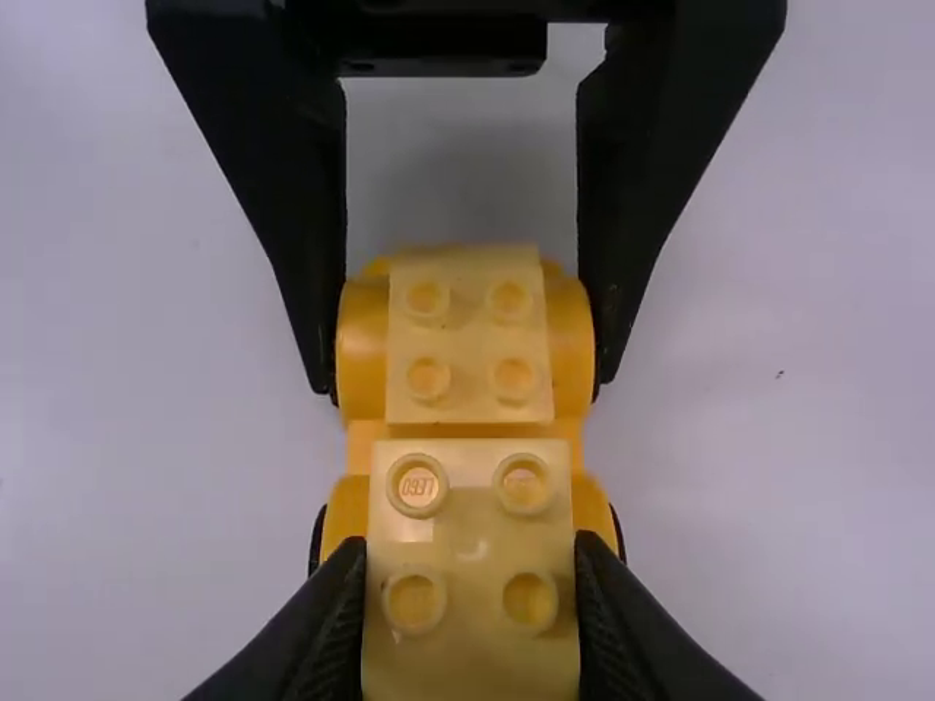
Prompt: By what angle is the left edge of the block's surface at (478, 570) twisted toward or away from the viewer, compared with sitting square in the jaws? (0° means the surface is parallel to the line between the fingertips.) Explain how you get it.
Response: Normal (right, down, forward): (-0.01, -0.35, -0.94)
Line between the fingertips: (1.00, -0.01, -0.01)
Result: 0°

